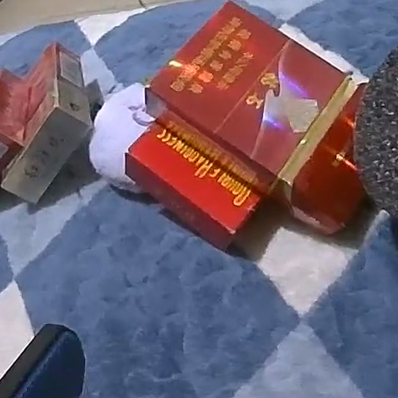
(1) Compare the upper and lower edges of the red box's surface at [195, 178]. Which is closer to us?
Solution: Lower.
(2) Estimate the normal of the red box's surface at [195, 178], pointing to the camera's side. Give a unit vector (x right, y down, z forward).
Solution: x=0.03, y=-0.30, z=-0.95
